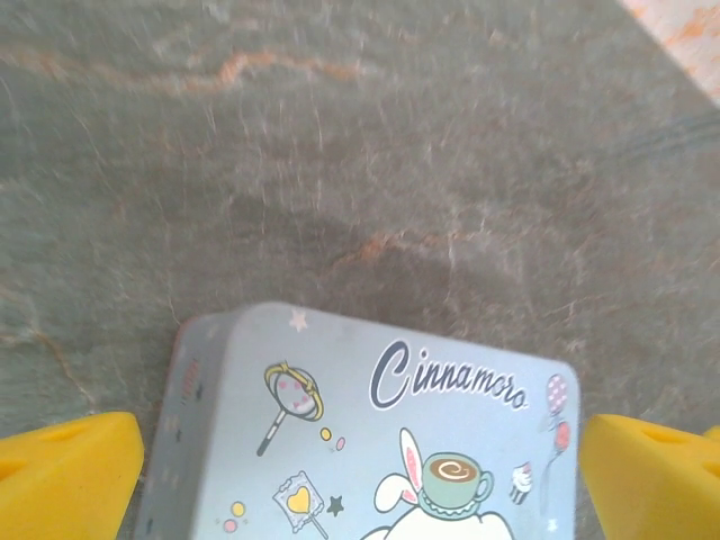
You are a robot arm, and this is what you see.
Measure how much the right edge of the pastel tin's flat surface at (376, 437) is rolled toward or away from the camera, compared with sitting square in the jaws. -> 35 deg away from the camera
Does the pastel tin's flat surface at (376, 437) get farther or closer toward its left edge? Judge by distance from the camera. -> Closer
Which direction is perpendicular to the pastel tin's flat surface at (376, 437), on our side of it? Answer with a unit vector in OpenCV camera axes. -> x=0.57, y=-0.09, z=-0.82
